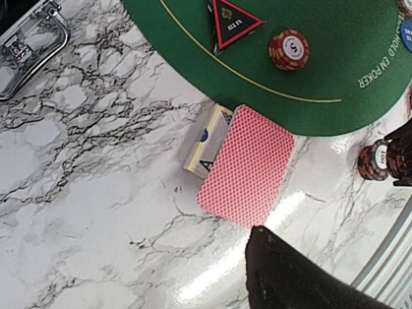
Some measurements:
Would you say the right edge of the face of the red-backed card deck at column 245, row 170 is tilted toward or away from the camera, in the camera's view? Away from the camera
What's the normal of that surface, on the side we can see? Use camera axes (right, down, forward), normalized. x=0.29, y=-0.03, z=-0.96
